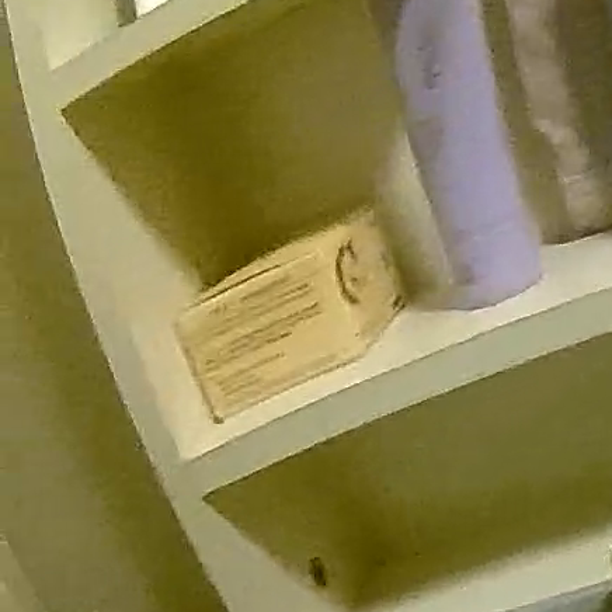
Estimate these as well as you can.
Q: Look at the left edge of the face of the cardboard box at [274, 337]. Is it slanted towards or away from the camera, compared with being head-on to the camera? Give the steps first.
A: Normal (right, down, forward): [-0.33, 0.21, -0.92]
Result: away from the camera
